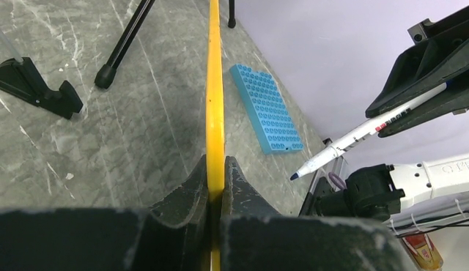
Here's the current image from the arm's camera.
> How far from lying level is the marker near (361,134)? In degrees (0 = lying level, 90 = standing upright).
53 degrees
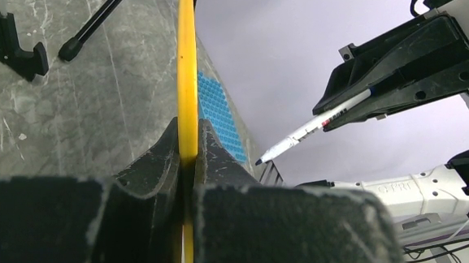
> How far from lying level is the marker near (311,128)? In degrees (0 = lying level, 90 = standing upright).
53 degrees
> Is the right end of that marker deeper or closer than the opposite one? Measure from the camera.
deeper
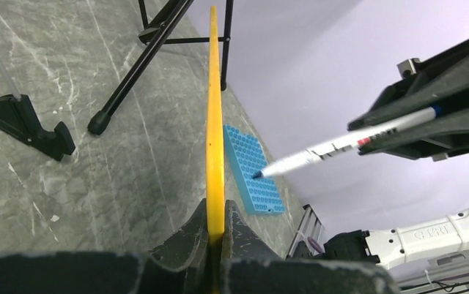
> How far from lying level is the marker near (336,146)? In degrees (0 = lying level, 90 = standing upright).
49 degrees
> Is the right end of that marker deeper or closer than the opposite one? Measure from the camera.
deeper
